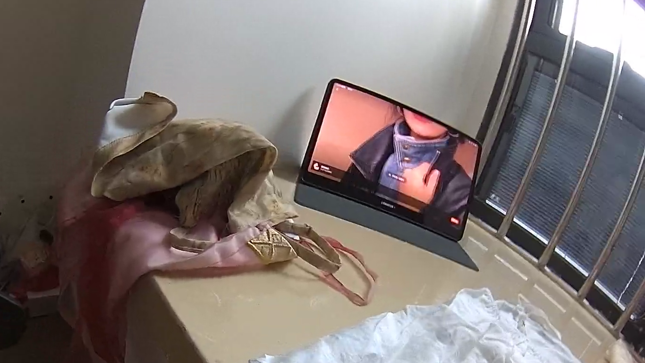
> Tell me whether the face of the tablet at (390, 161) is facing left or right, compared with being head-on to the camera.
Right.
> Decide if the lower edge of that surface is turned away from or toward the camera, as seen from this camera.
Toward.
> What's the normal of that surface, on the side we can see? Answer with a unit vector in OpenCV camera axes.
[0.12, -0.14, -0.98]
